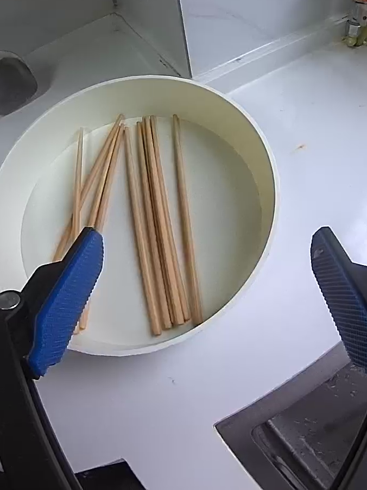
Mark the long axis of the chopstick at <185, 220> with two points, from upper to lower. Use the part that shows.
<174, 114> and <198, 324>
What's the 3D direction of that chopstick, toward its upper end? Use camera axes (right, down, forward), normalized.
[-0.10, -0.93, 0.35]
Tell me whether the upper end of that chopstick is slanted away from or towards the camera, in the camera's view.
away
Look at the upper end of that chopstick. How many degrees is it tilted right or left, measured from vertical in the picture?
7° left
